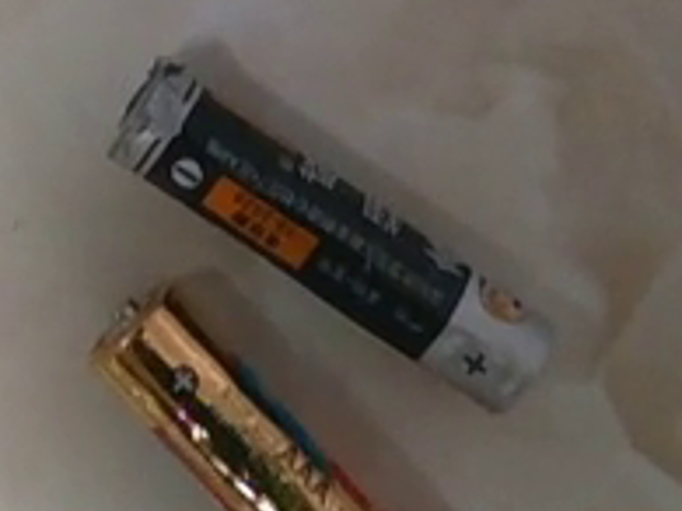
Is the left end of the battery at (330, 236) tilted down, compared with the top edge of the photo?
no
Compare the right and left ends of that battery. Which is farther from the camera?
the right end
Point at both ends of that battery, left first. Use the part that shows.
(130, 100) and (536, 377)
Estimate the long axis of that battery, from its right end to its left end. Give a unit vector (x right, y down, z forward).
x=-0.80, y=-0.54, z=-0.27
